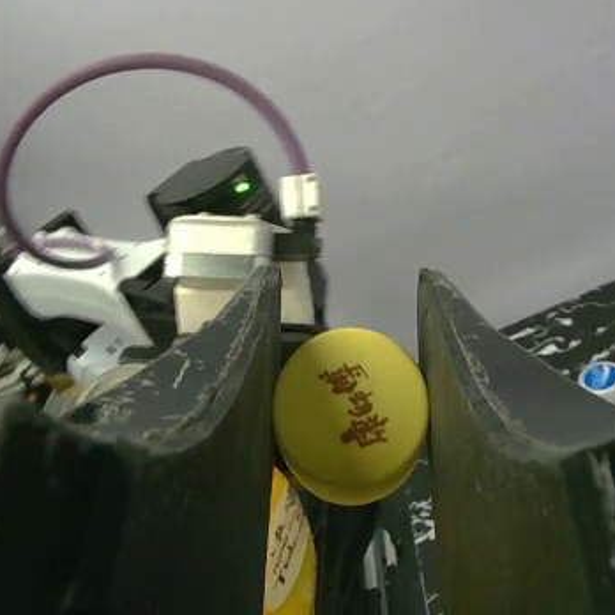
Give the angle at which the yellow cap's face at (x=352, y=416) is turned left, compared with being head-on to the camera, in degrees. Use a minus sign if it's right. 0
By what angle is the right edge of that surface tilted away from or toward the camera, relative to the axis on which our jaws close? 1 degree away
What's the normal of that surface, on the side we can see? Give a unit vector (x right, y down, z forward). x=-0.06, y=-0.28, z=-0.96
